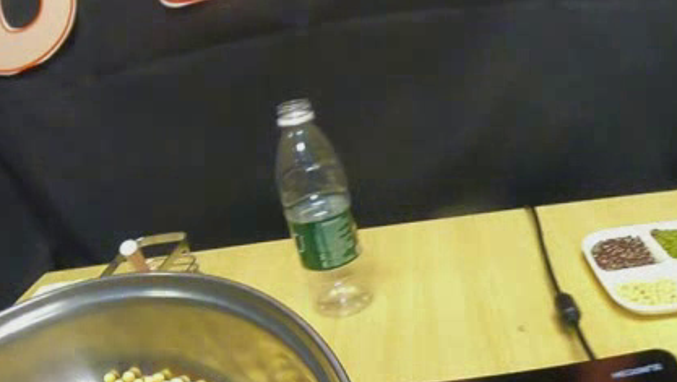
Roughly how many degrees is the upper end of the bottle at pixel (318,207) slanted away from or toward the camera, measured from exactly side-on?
toward by 15 degrees

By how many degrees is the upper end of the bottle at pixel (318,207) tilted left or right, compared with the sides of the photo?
left by 13 degrees

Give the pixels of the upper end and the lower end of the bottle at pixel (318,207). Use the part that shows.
(294,99) and (345,315)

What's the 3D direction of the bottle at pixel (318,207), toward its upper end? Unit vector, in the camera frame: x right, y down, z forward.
(-0.19, -0.96, -0.21)

